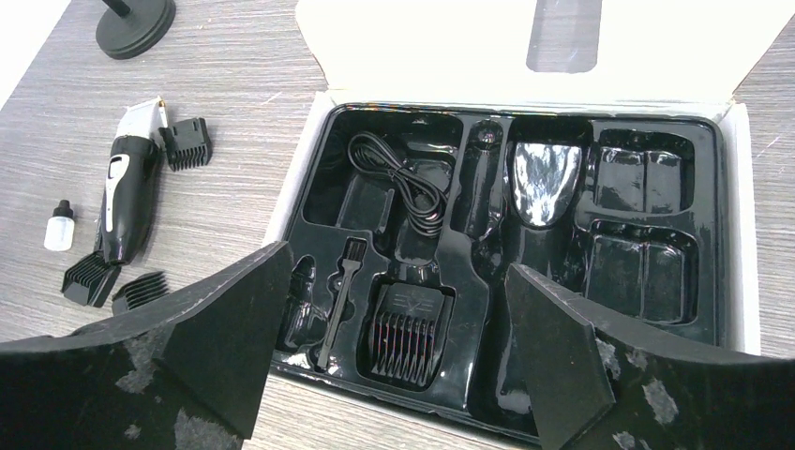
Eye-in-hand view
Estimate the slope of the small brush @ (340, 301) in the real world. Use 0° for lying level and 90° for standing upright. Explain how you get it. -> Ends: upper (358, 238); lower (321, 368)
Axis, lower to upper (right, down, forward): [0.24, -0.92, 0.32]
Up: [-0.26, -0.37, -0.89]
Result: 1°
